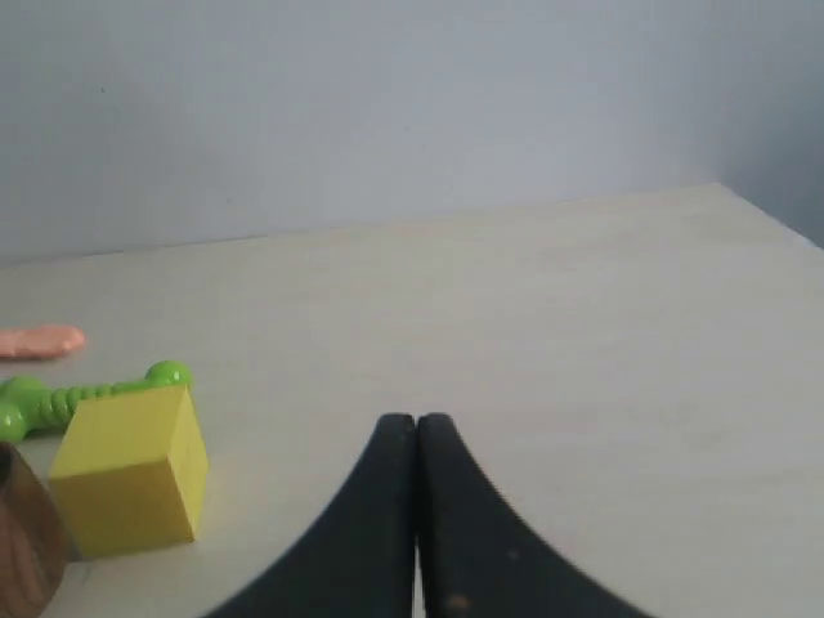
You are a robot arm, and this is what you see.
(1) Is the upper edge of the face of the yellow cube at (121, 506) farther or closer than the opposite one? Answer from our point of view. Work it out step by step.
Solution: Normal (right, down, forward): (0.18, 0.48, -0.86)
Result: Closer.
